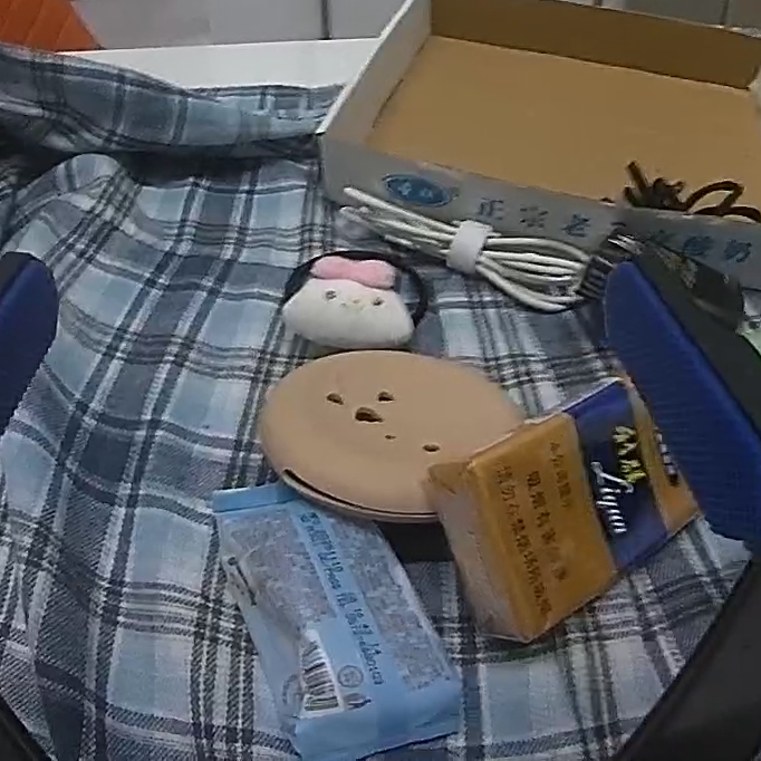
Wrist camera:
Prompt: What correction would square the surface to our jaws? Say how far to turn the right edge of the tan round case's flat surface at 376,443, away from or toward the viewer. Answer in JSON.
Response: {"turn": "toward", "degrees": 7}

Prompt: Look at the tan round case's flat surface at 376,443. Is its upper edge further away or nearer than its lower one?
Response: Further away

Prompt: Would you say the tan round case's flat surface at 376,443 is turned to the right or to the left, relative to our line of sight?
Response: Right

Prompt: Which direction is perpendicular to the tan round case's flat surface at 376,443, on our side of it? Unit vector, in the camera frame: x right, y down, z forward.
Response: [0.15, -0.80, -0.58]

